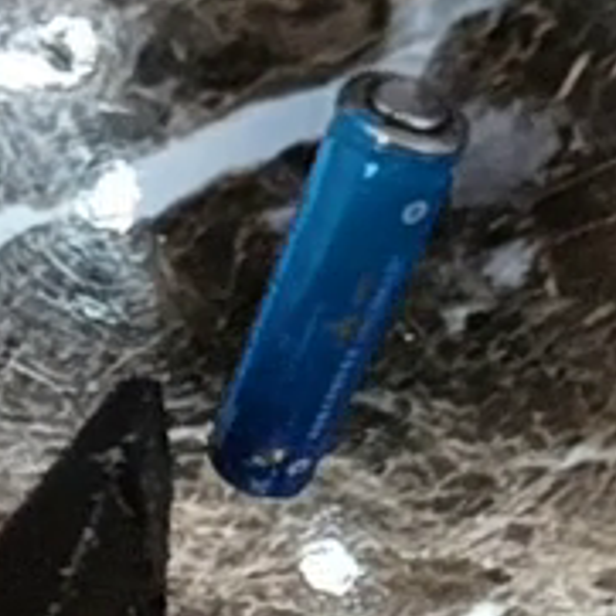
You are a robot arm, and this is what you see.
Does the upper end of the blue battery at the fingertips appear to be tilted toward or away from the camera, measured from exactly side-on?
Toward.
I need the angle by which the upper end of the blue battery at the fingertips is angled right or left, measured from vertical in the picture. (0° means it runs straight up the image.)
23 deg right.
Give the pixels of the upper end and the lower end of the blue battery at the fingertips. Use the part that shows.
(420, 83) and (248, 493)
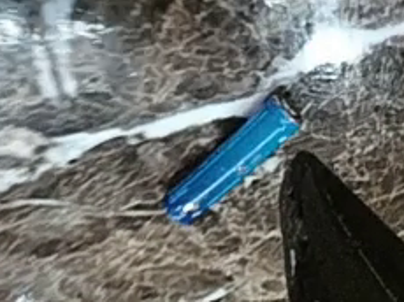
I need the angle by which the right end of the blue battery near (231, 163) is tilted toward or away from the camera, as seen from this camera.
24 deg toward.
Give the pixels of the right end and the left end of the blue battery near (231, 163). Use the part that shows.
(291, 106) and (169, 217)
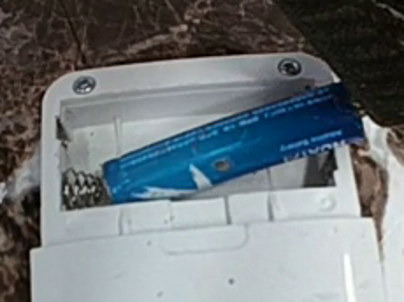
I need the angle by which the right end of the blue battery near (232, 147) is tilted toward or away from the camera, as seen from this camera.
4 deg toward.
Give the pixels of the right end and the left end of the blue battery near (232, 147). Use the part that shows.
(358, 110) and (108, 191)
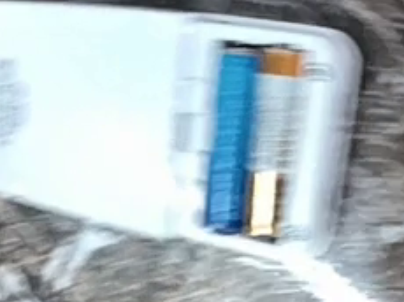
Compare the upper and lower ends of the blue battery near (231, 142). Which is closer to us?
Upper.
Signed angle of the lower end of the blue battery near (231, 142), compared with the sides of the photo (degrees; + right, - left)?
-5
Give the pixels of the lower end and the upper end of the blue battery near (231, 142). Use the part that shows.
(223, 234) and (239, 50)
